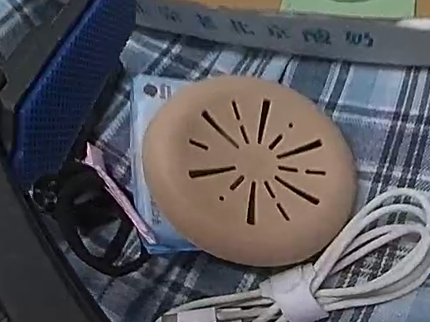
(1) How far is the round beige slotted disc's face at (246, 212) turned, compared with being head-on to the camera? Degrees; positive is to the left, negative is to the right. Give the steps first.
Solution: Normal (right, down, forward): [0.21, -0.34, -0.92]
Result: -15
